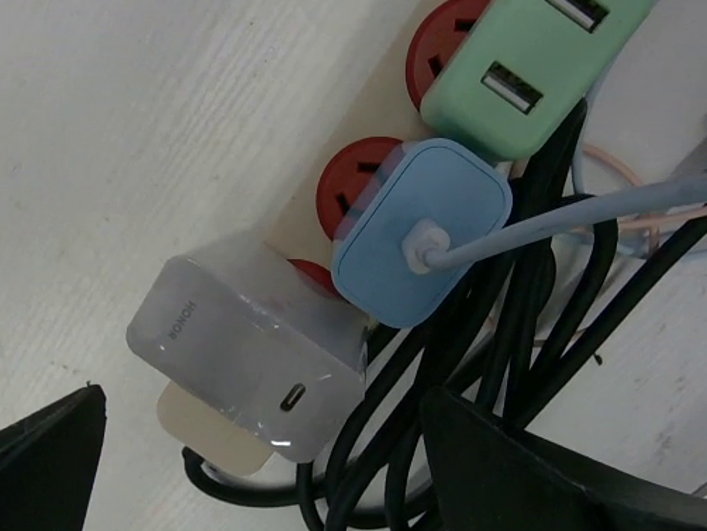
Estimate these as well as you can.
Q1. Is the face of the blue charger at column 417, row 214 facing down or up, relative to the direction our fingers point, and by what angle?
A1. 31° up

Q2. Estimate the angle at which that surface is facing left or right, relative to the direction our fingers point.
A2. 7° left

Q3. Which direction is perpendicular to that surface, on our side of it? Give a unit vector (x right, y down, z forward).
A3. [0.03, 0.21, -0.98]

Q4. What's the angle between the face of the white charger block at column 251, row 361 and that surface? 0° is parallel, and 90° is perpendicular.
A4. 4°

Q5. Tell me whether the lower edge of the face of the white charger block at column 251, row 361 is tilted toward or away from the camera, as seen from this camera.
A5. Away

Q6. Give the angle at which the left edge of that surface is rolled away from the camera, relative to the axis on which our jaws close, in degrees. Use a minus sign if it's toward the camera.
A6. 8

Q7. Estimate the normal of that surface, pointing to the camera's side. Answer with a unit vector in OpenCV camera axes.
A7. [0.00, 0.14, -0.99]

